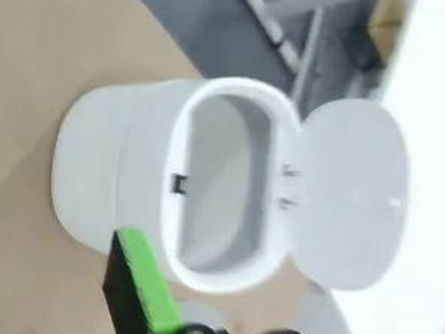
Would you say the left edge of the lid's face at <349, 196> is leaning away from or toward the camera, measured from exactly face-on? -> Away.
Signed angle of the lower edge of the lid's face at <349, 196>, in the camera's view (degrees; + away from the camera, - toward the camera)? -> -1
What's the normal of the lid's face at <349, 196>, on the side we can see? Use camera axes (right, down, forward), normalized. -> (-0.84, -0.05, -0.53)
